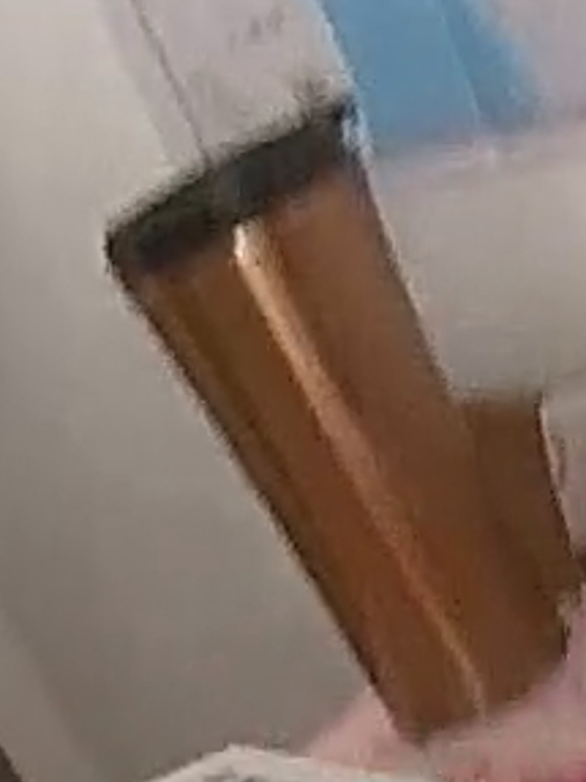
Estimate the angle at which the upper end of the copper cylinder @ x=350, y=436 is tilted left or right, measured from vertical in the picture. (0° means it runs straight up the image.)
left by 27 degrees
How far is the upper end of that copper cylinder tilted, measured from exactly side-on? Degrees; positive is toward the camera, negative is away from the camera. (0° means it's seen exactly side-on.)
20
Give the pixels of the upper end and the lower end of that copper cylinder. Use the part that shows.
x=210, y=159 and x=498, y=712
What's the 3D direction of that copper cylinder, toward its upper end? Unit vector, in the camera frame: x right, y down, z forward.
(-0.46, -0.84, -0.29)
